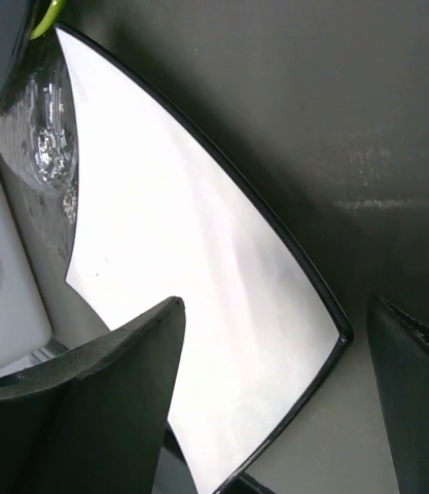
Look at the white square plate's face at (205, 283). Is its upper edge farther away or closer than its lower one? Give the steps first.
Normal (right, down, forward): (-0.79, 0.30, -0.54)
Result: Closer
